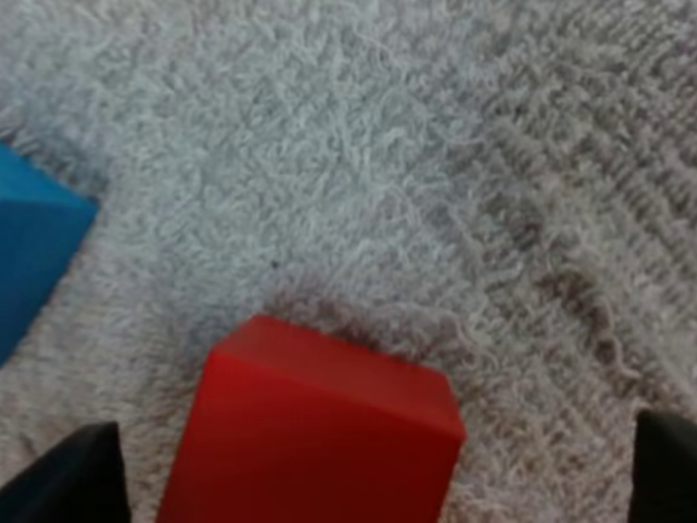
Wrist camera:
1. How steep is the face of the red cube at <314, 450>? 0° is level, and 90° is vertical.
10 deg
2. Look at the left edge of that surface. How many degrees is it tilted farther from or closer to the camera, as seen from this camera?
closer by 2 deg
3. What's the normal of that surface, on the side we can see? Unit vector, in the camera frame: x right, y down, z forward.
(0.09, 0.01, -1.00)
